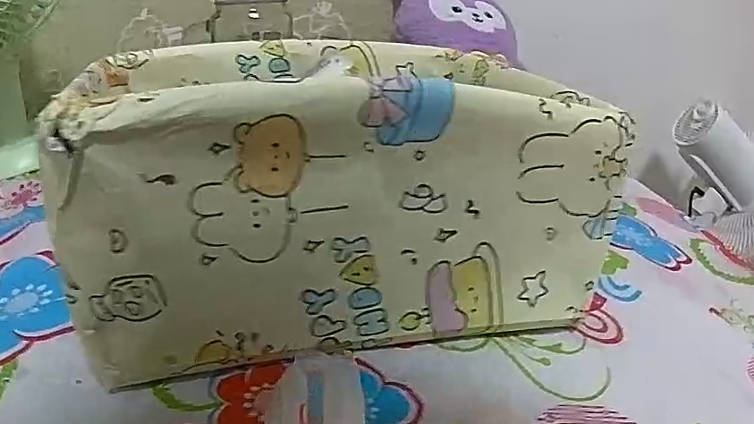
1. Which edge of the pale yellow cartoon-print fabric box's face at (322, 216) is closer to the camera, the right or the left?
Left.
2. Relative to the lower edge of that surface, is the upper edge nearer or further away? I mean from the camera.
Nearer.
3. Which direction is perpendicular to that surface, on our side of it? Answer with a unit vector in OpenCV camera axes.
(0.36, 0.40, -0.84)
